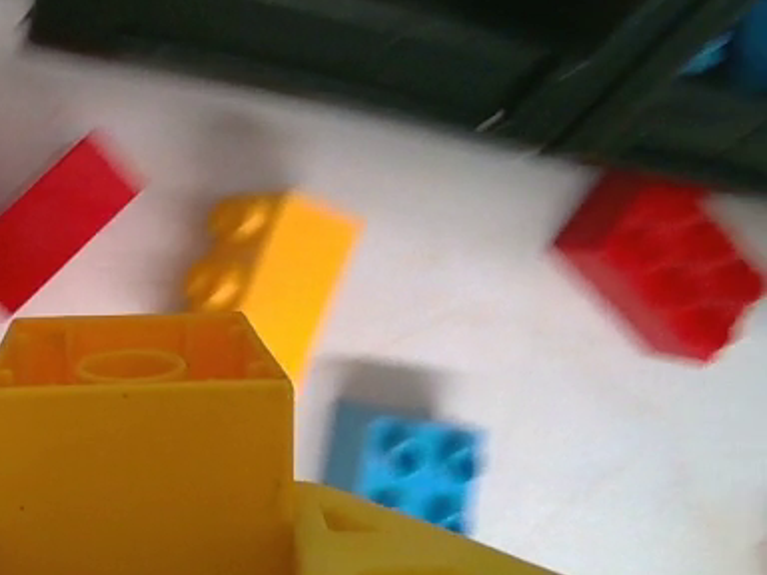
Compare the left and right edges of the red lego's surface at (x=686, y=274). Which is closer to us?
The left edge

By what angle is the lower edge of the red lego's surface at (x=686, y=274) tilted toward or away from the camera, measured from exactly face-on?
9 deg away from the camera

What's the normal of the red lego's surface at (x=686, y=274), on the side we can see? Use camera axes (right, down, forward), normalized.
(0.49, 0.13, -0.86)

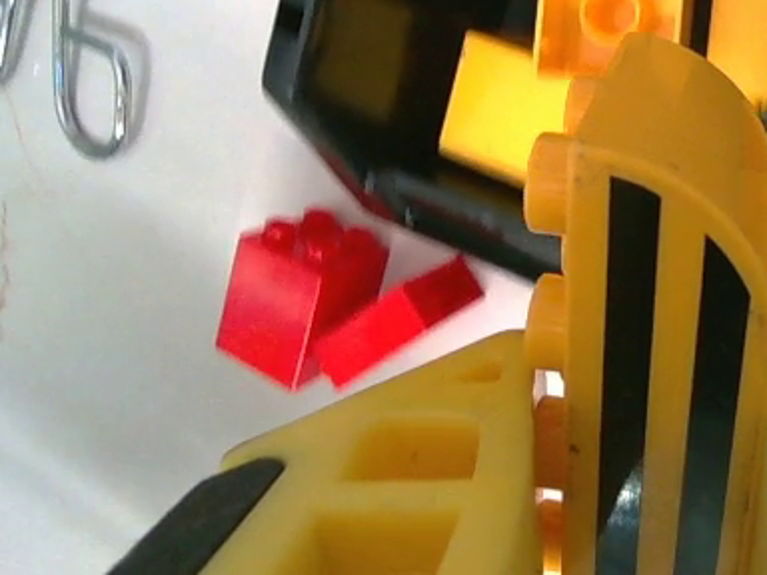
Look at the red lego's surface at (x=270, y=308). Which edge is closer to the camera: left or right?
The right edge

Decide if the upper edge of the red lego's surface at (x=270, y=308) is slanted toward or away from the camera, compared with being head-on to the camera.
Toward the camera

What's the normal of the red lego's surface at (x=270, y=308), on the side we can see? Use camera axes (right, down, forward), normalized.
(-0.58, 0.25, -0.77)

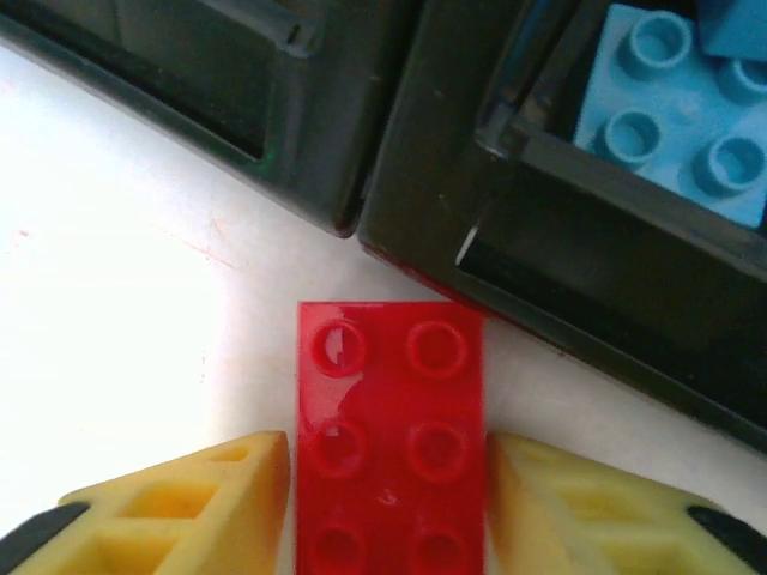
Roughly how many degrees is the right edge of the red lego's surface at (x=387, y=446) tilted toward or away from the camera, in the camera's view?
2 deg toward the camera

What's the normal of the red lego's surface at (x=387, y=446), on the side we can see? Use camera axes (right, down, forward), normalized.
(-0.04, -0.03, -1.00)

